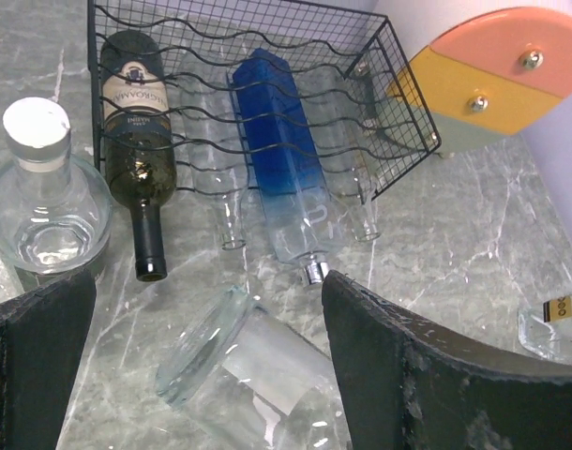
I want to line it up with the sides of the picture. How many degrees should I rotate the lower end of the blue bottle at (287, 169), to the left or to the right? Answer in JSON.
{"turn": "left", "degrees": 16}

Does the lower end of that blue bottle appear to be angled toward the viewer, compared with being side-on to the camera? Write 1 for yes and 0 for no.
1

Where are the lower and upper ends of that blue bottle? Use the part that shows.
(319, 282) and (253, 50)

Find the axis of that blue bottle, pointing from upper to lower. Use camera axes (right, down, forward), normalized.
(0.24, 0.91, -0.33)

